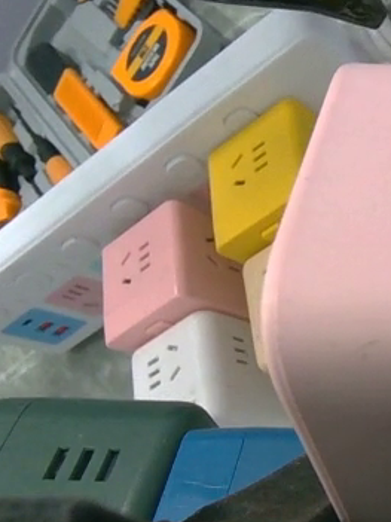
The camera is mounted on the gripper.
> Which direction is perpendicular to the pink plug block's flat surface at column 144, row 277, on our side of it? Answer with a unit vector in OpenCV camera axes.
(-0.78, -0.28, -0.56)
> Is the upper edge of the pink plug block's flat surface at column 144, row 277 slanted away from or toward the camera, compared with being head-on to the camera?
Away from the camera.
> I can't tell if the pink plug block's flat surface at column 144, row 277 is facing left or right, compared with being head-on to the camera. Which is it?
Left.
